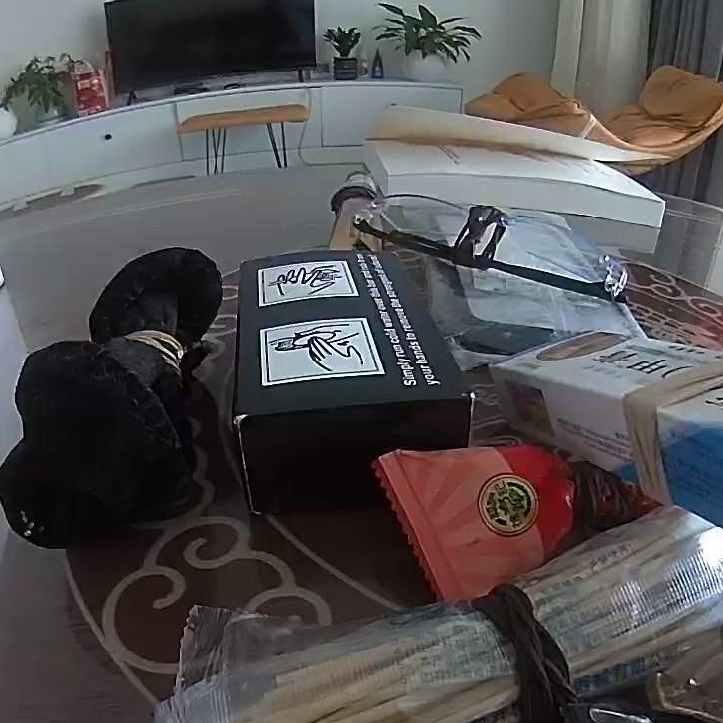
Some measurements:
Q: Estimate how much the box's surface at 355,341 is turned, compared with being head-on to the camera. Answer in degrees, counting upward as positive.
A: 60
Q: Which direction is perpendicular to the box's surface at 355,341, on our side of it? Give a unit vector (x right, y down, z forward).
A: [0.00, -0.85, -0.53]
